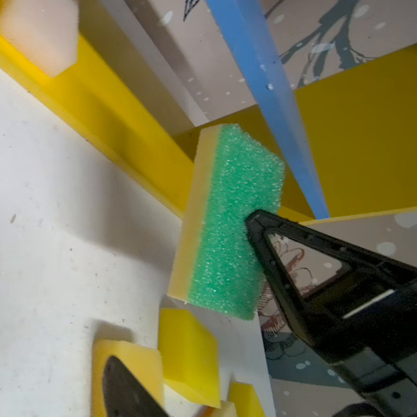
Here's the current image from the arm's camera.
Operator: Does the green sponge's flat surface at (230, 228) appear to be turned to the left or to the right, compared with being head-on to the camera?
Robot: To the right.
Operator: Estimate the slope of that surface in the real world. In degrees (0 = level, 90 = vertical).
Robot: 25°.
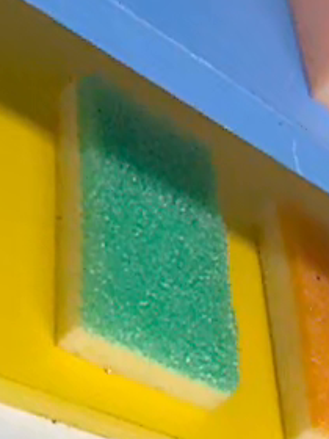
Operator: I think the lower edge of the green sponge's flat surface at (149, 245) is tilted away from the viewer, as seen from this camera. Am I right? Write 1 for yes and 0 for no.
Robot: 0
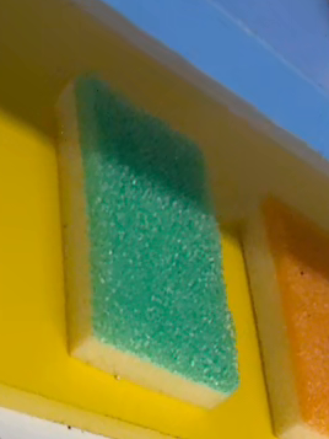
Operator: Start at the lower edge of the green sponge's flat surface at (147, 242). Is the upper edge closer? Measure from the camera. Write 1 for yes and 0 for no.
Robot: 0
